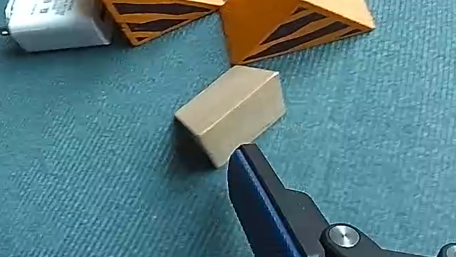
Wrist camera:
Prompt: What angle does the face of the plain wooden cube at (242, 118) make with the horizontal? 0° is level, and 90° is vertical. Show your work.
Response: Normal (right, down, forward): (0.54, 0.53, -0.65)
Up: (-0.18, -0.41, -0.90)
Result: 75 degrees.

